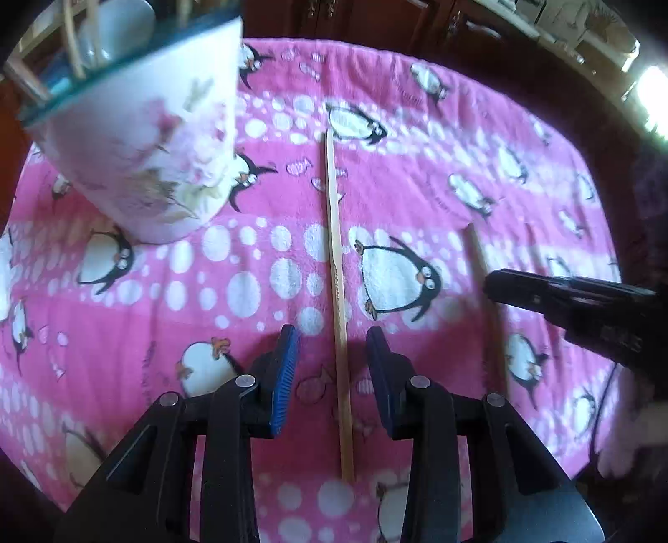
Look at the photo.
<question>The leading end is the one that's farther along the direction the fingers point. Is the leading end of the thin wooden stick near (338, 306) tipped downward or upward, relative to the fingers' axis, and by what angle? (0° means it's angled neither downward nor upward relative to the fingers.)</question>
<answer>Upward by 51°</answer>
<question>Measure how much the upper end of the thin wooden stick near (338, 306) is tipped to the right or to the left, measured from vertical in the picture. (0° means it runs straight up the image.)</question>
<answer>To the left by 3°</answer>
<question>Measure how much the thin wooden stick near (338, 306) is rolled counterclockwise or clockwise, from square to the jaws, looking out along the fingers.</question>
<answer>Counterclockwise by 3°</answer>
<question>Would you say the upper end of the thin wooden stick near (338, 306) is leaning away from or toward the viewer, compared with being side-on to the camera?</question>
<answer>Away from the viewer</answer>
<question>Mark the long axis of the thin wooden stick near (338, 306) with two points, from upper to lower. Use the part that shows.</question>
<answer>(327, 128) and (347, 483)</answer>
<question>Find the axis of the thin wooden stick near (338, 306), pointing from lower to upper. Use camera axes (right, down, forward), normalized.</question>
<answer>x=-0.05, y=-0.91, z=0.41</answer>
